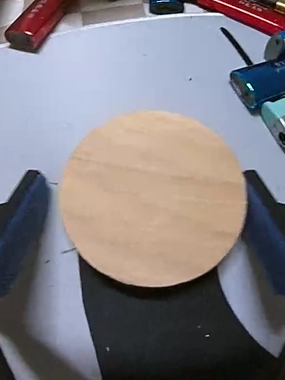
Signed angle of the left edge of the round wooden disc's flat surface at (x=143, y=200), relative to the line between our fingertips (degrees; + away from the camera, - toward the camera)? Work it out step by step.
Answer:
Normal (right, down, forward): x=0.04, y=-0.31, z=-0.95
Line between the fingertips: x=1.00, y=0.00, z=0.03
Result: -1
